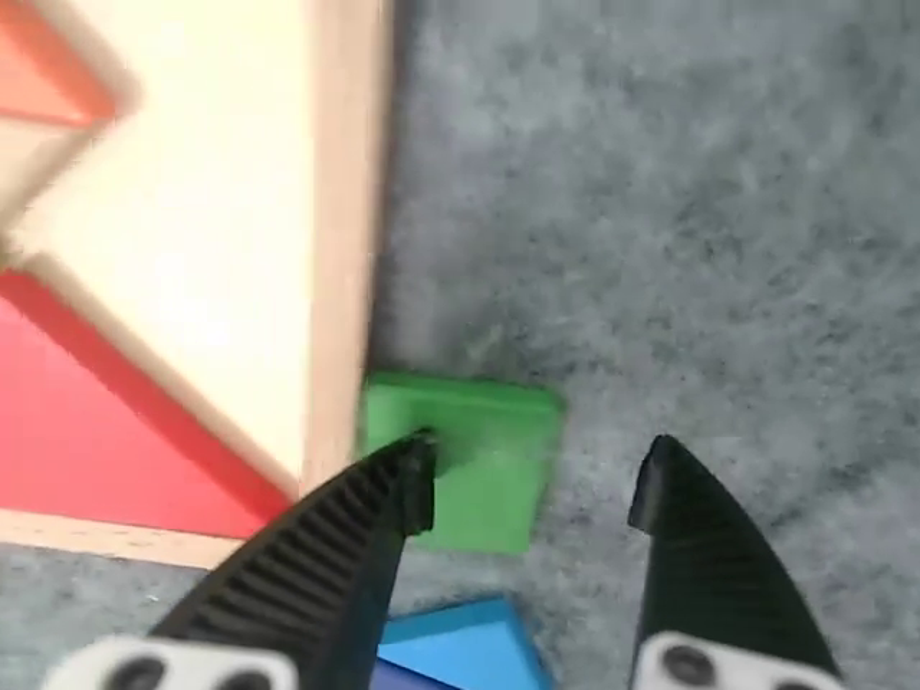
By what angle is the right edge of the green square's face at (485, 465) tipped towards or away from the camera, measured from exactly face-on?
0 degrees

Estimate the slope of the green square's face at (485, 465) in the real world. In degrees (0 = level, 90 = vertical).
3 degrees

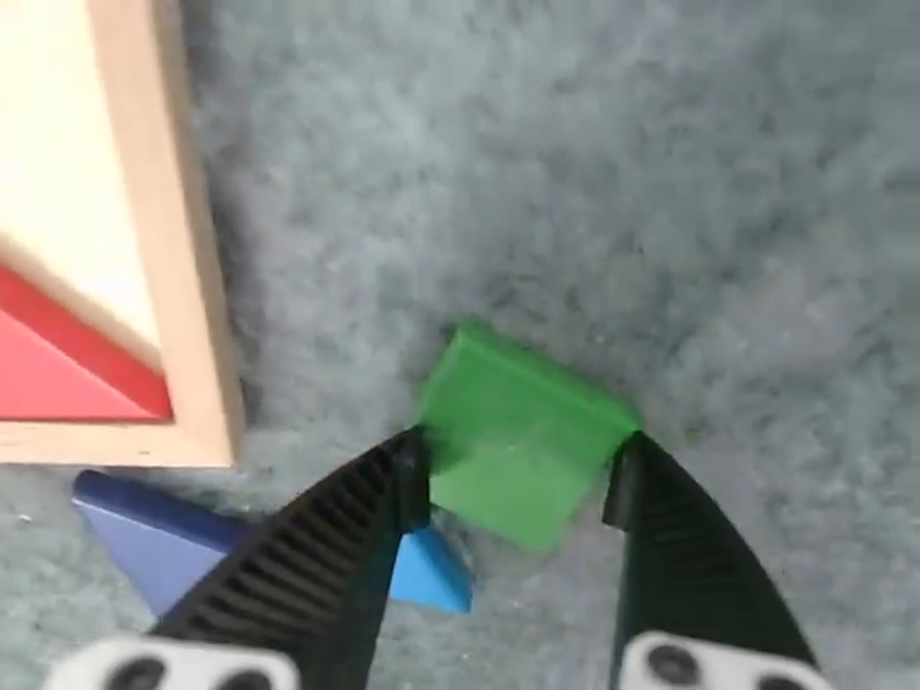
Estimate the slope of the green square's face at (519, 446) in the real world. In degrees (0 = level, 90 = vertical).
2 degrees

